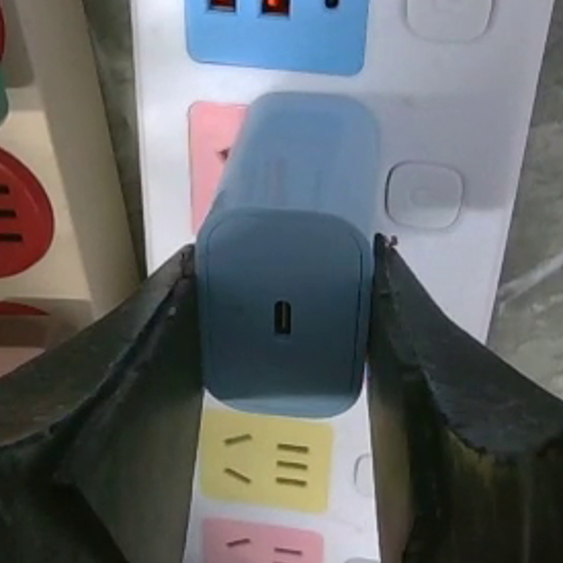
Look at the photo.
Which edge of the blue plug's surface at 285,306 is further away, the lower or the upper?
the lower edge
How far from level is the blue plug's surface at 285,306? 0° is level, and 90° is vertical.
2 deg
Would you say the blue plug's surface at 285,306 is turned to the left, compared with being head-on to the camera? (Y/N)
Y
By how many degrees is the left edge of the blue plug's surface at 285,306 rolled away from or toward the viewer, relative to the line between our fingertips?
6 deg away from the viewer
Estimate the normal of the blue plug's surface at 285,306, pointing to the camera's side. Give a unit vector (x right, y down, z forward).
(-0.15, 0.56, -0.81)
